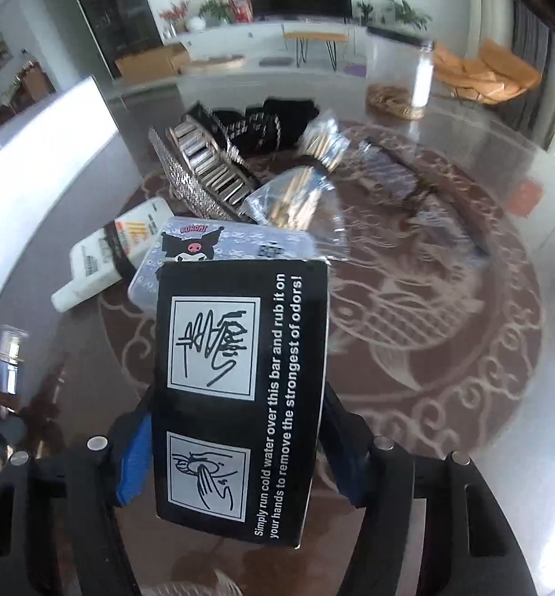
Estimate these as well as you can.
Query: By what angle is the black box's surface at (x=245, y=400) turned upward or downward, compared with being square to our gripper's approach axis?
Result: 21° up
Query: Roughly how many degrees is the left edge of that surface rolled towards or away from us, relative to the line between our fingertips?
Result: 15° away
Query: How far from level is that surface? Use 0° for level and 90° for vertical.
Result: 19°
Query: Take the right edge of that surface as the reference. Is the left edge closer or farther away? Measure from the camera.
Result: Farther away
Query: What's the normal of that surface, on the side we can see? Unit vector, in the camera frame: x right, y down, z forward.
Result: (-0.12, -0.17, -0.98)
